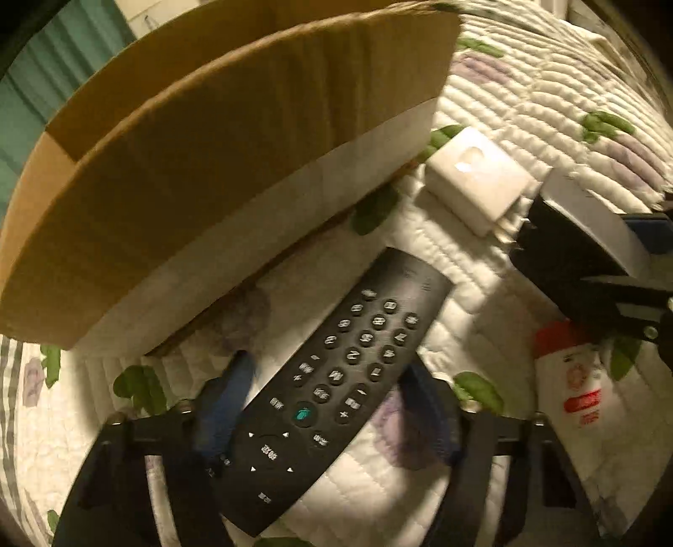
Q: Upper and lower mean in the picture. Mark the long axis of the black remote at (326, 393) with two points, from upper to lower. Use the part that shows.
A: (416, 256) and (224, 517)
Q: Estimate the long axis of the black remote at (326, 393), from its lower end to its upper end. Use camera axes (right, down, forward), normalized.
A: [0.56, -0.70, 0.45]
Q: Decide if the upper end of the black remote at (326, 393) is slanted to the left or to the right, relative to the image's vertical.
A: Right
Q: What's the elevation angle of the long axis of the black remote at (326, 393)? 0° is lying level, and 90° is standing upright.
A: 11°
